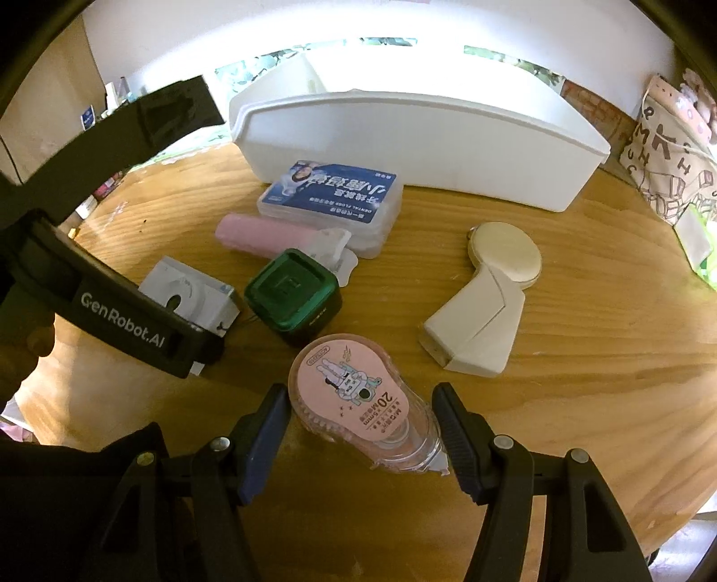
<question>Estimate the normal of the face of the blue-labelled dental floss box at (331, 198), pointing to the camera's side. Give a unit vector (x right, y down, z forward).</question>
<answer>(-0.07, -0.49, -0.87)</answer>
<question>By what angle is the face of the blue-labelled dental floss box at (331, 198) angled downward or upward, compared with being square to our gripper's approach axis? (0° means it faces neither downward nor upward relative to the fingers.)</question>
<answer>up by 39°</answer>
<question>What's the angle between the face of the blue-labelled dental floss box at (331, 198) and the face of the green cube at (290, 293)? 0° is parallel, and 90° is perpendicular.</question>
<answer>2°</answer>
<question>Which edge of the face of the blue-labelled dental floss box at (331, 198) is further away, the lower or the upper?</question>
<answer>upper</answer>
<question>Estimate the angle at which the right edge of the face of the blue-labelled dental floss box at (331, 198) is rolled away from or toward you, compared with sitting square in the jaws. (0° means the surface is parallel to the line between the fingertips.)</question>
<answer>toward by 3°</answer>
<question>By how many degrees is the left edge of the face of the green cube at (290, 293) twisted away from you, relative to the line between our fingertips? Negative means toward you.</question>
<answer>2</answer>
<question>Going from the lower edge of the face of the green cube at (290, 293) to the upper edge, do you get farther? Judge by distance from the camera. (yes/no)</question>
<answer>yes</answer>
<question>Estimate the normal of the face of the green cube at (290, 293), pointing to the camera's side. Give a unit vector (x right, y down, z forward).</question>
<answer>(-0.04, -0.50, -0.86)</answer>
